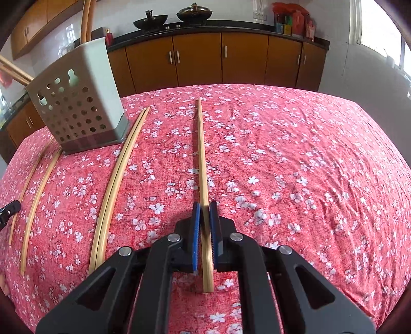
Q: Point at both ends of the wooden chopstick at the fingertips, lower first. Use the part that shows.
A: (x=209, y=292) and (x=199, y=97)
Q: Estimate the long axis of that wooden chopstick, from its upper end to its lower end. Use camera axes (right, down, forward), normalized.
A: x=0.05, y=0.75, z=-0.65
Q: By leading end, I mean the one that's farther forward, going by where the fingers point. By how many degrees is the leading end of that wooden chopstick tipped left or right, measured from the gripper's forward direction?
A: 3° left
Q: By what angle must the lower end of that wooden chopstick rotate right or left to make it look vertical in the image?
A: turn it 3° left
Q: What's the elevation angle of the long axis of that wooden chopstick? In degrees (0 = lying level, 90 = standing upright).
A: 0°
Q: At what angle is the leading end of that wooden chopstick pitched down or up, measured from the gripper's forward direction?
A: 34° up
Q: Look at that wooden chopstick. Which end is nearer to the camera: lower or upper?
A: lower
